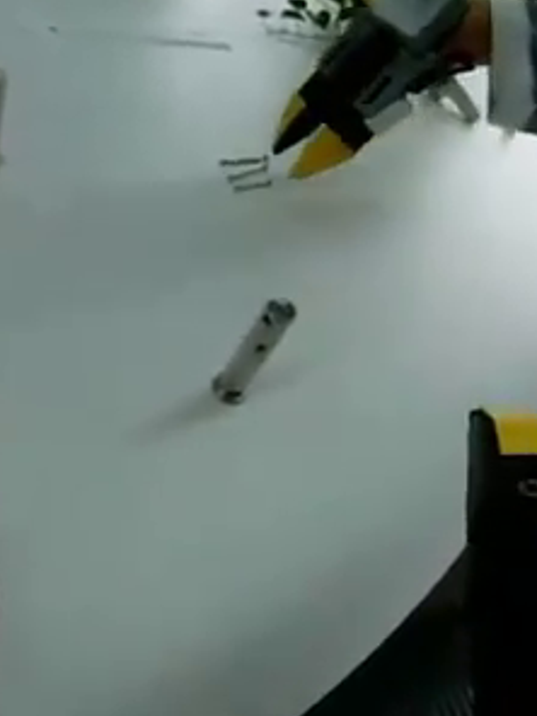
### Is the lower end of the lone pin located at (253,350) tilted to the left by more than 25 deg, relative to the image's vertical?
Yes

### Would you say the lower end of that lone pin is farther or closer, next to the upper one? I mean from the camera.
Farther

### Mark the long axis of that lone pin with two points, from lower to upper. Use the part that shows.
(219,400) and (287,300)

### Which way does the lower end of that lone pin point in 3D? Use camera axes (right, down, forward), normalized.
x=-0.41, y=0.59, z=0.70

